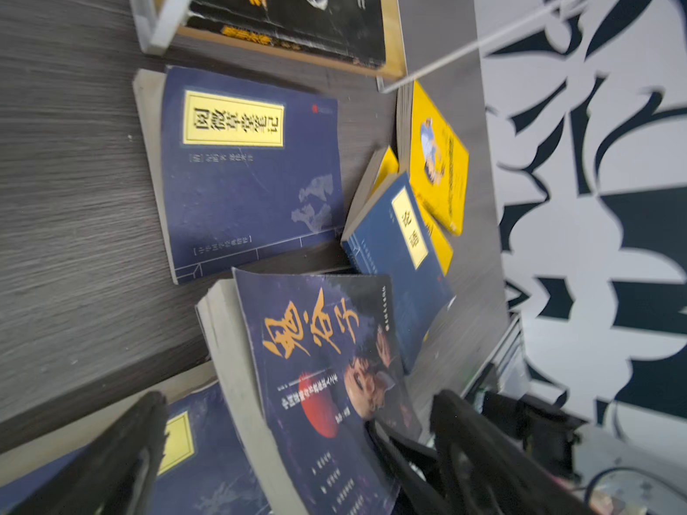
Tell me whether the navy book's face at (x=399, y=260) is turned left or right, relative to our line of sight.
Right.

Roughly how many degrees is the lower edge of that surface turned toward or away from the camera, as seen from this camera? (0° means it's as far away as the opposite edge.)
2° away.

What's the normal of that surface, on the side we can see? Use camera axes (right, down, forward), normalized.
[0.76, 0.01, -0.65]

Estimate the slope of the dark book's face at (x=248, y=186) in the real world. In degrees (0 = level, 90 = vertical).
11°.

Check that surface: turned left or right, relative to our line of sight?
Right.

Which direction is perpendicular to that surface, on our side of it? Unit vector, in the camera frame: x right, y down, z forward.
[0.80, 0.16, -0.58]

